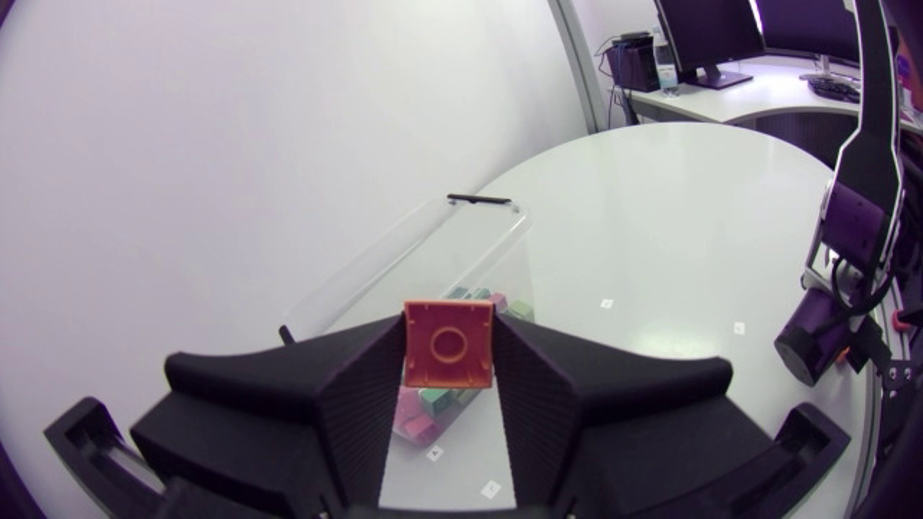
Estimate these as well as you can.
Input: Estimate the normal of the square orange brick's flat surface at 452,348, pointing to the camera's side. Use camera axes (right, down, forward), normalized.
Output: x=0.03, y=-0.02, z=-1.00
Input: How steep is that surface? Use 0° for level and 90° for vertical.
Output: 57°
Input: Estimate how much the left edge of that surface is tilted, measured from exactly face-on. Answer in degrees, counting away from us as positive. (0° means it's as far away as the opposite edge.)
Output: 0
